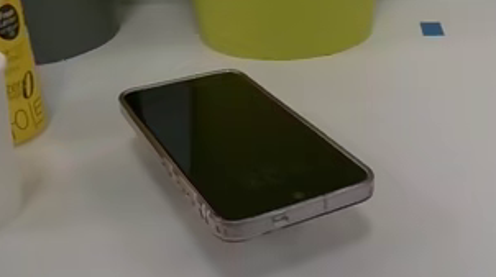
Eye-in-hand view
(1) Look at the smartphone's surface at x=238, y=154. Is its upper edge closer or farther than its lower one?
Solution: Farther
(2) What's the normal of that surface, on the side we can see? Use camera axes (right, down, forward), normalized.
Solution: (-0.06, -0.88, -0.46)
